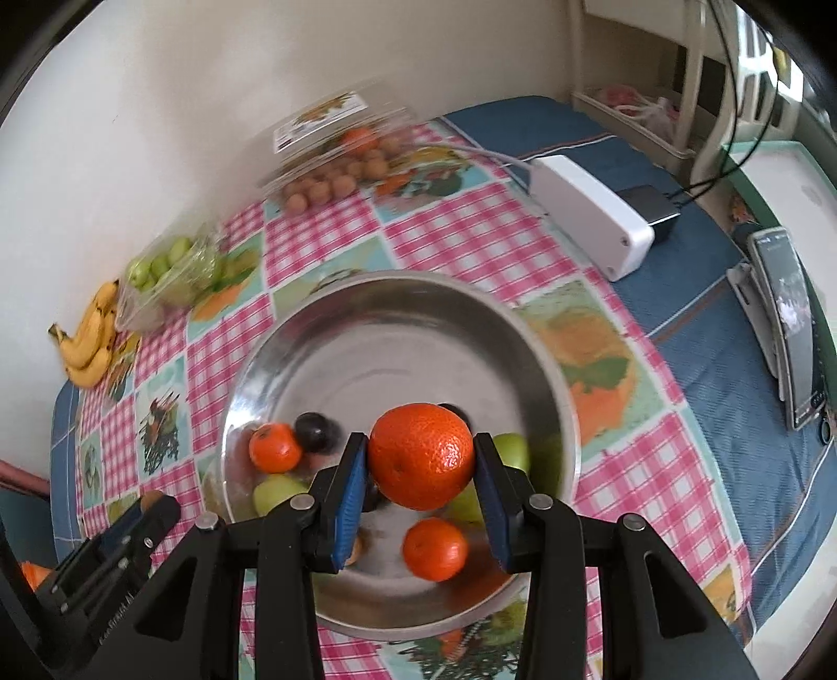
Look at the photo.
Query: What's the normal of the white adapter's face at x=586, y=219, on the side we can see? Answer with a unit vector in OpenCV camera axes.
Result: [-0.90, 0.41, -0.11]
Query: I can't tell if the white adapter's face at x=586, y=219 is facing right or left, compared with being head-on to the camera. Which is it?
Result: Left
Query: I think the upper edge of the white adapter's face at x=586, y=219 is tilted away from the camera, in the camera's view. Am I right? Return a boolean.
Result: False
